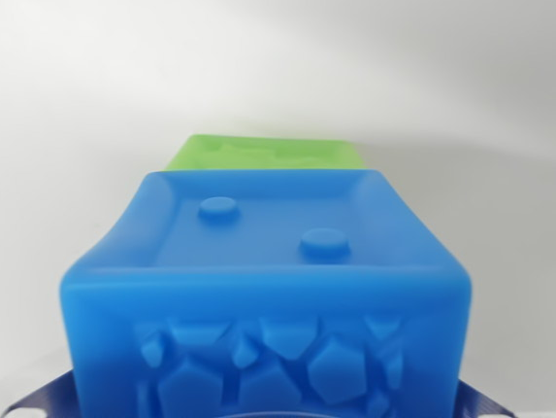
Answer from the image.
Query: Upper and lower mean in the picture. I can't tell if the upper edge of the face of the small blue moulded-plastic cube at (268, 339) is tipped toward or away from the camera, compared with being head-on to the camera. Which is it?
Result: Toward.
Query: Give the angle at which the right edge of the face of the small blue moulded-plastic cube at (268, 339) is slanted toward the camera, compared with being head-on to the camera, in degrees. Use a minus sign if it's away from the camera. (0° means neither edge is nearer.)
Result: -1
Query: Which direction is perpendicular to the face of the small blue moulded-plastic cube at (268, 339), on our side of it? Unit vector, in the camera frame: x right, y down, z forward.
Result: (0.03, 0.36, -0.93)
